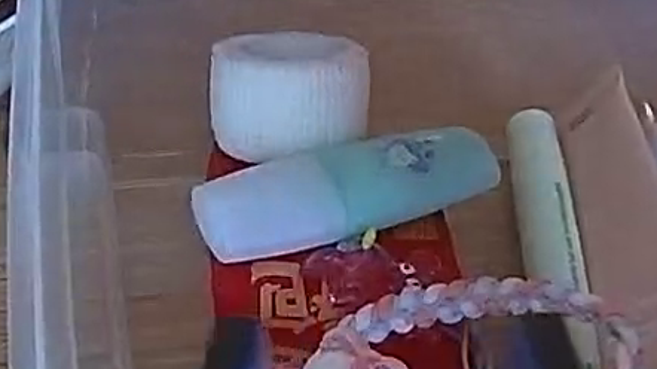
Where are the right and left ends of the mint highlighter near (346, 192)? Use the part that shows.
(496, 152) and (196, 231)
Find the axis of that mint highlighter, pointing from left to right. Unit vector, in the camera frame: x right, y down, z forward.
x=0.87, y=-0.22, z=0.44
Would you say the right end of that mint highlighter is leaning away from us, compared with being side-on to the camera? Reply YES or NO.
YES
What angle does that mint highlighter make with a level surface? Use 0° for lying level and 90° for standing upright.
4 degrees.
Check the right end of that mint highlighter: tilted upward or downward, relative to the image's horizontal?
Upward.
